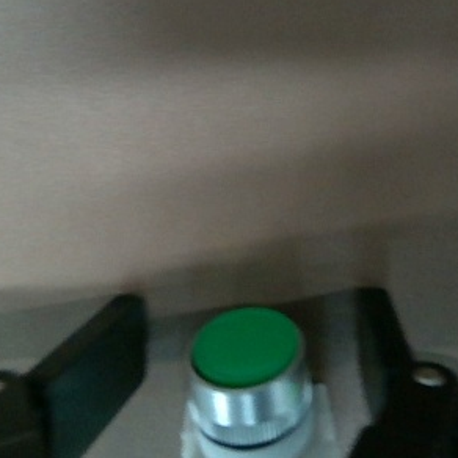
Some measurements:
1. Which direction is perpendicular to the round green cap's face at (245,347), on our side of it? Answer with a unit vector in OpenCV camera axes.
(-0.13, -0.59, -0.79)
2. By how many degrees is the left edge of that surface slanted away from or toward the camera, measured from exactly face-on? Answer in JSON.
{"direction": "away", "degrees": 7}
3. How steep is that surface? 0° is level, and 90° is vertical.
67 degrees
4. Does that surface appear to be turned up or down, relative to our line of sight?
Up
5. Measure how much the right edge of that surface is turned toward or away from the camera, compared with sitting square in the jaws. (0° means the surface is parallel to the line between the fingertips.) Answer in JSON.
{"direction": "toward", "degrees": 3}
